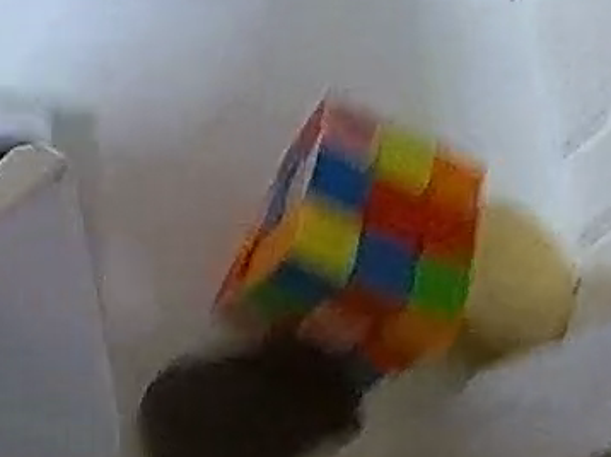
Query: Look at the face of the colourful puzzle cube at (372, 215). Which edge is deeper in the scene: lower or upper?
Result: The upper edge
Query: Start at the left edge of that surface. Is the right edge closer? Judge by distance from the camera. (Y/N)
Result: N
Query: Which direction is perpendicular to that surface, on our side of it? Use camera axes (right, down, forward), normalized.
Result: [0.42, -0.42, -0.81]
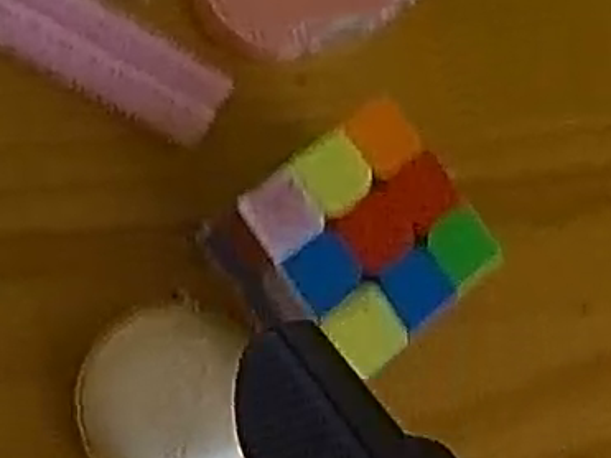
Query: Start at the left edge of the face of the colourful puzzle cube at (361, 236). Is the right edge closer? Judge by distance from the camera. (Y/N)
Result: N
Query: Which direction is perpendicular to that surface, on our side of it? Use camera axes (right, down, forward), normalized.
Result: [0.31, -0.26, -0.92]
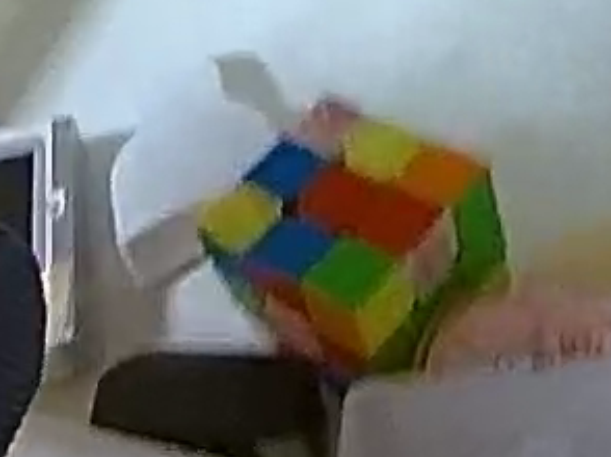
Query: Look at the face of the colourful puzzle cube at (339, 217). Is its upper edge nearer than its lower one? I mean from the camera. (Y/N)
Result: N
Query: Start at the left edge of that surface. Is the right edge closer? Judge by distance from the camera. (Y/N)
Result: Y
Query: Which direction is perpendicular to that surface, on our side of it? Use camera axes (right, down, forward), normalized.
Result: [-0.25, -0.60, -0.76]
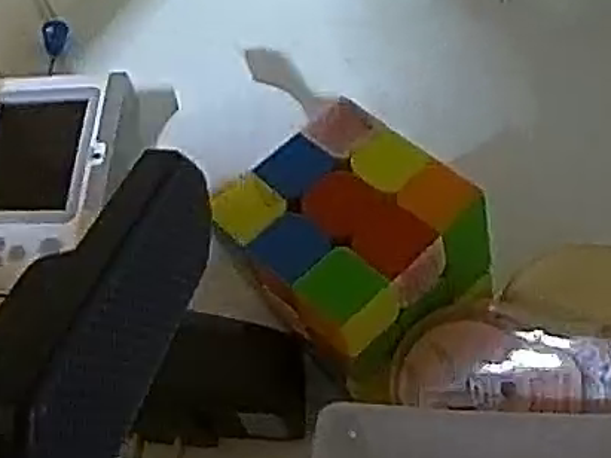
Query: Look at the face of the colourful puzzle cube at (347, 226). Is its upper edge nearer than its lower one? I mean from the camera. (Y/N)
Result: N
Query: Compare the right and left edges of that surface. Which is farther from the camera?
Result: The left edge
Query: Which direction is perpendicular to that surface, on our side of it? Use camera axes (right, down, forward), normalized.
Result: [-0.20, -0.53, -0.83]
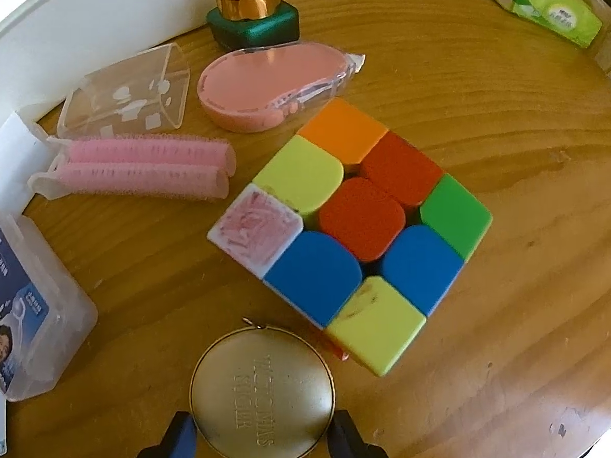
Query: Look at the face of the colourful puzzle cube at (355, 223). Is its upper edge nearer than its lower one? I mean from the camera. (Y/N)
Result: N
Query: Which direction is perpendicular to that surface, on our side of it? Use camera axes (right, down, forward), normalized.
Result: [0.00, -0.29, -0.96]
